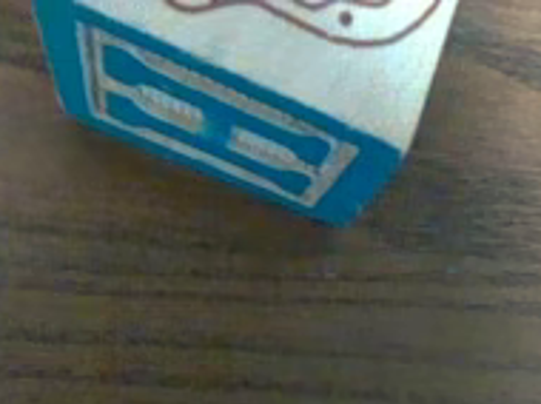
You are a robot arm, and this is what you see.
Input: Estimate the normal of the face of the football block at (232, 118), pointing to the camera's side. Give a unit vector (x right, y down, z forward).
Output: x=-0.32, y=0.90, z=-0.28
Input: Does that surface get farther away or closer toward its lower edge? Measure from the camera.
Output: farther away
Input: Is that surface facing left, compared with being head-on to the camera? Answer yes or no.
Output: yes
